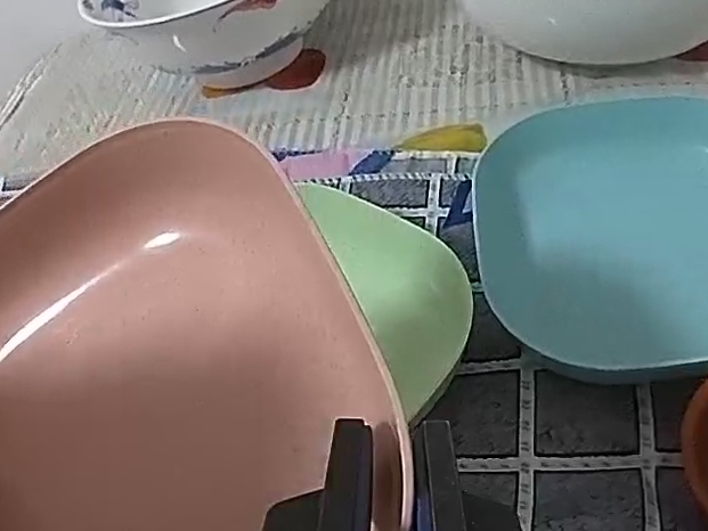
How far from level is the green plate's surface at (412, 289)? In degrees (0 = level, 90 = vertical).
6 degrees.
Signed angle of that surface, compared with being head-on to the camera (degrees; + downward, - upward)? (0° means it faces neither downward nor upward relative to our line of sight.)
-37
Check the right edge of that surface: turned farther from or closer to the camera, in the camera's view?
Closer to the camera.
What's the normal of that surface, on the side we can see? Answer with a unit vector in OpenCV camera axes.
(-0.32, -0.61, -0.73)
